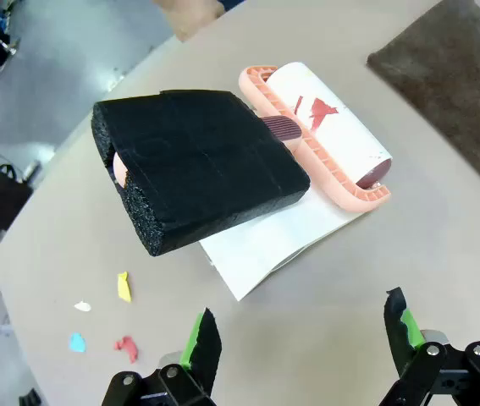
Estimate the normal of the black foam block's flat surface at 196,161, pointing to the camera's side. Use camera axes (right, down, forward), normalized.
x=0.45, y=-0.52, z=-0.73
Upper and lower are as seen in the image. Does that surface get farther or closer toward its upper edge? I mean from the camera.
farther
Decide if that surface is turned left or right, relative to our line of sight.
right
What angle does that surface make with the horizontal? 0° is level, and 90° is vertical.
49 degrees
